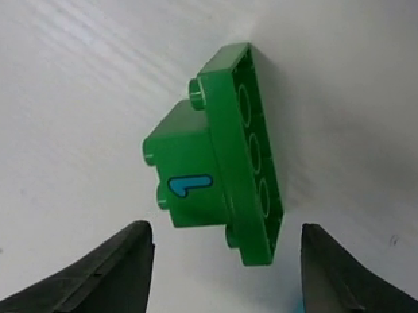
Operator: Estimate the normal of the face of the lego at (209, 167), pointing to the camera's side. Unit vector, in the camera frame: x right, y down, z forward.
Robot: x=-0.29, y=0.39, z=-0.88
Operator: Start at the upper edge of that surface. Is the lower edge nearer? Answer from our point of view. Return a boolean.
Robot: false
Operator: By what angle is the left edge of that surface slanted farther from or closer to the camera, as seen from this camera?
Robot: farther from the camera by 18 degrees
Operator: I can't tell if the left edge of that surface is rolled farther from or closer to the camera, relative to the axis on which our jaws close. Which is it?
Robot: farther from the camera
